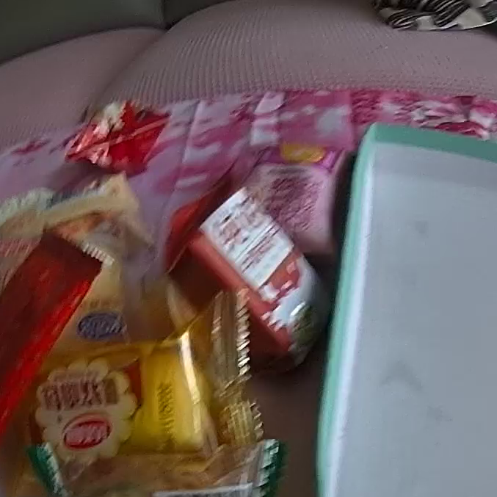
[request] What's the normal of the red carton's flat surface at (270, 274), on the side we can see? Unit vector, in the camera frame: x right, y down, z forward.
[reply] [0.58, -0.40, -0.71]
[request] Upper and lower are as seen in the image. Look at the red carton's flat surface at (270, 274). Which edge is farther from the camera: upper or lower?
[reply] The upper edge.
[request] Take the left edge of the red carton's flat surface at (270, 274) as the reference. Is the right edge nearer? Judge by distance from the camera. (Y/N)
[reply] N
